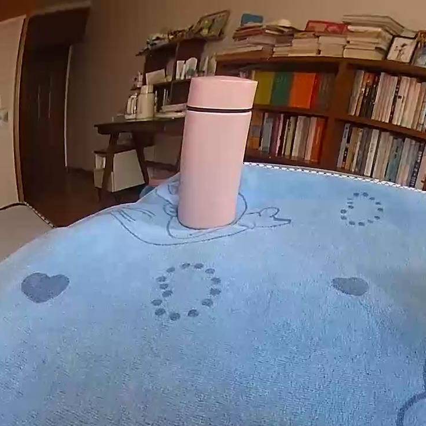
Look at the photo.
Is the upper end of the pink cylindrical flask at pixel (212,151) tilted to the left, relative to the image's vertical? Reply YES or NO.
NO
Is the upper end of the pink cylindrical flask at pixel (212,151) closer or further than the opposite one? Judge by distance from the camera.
Closer
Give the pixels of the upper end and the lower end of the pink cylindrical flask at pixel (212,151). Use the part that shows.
(226,76) and (203,229)
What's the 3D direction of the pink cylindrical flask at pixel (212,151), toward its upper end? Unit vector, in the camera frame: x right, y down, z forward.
[0.06, -0.91, -0.40]
